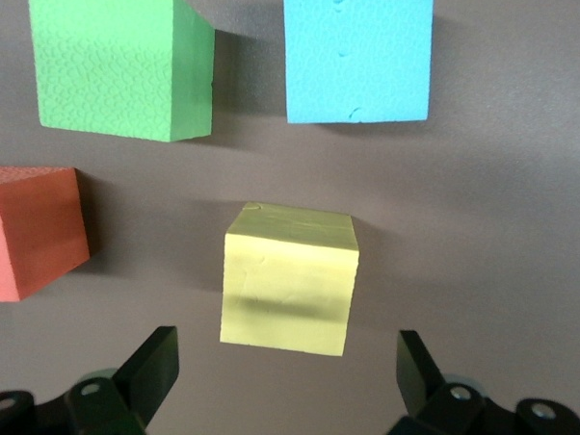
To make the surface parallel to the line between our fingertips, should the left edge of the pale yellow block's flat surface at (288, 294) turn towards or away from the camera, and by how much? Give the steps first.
Normal (right, down, forward): x=-0.08, y=0.29, z=-0.95
Line between the fingertips: x=1.00, y=-0.02, z=-0.06
Result: Turn it 2° towards the camera.

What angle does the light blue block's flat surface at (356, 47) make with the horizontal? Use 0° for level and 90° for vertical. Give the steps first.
Normal (right, down, forward): x=-0.10, y=0.29, z=-0.95
Up: x=-0.10, y=0.29, z=-0.95
Result: 0°.

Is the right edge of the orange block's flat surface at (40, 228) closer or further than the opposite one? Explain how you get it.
Normal (right, down, forward): x=0.99, y=0.01, z=-0.12
Result: Further.

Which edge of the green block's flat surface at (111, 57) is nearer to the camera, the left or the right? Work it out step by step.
Normal (right, down, forward): x=-0.10, y=0.28, z=-0.95
Result: The right edge.

